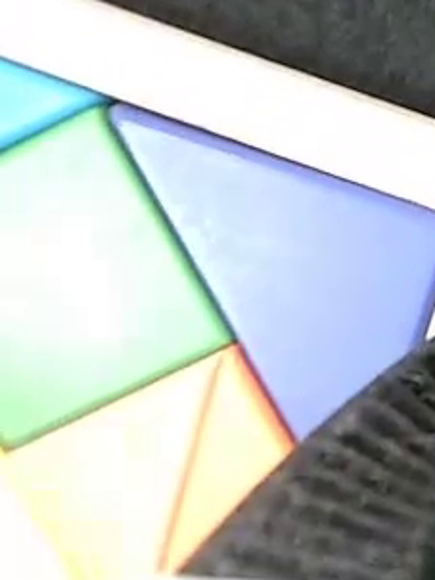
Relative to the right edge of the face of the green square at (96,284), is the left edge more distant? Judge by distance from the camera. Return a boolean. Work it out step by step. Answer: Normal (right, down, forward): x=-0.40, y=0.24, z=-0.89
Result: true
